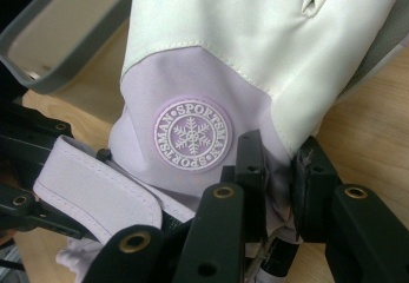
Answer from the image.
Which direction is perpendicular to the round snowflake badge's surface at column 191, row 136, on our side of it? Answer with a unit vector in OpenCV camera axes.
(-0.16, 0.29, -0.94)

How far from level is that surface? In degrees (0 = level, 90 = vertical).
49°.

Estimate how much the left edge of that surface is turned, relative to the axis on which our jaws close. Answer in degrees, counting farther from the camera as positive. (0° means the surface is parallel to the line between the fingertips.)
0

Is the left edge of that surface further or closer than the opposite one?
Further.

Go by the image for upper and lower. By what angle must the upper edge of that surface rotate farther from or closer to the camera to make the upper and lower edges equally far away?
Turn it farther from the camera by 16°.

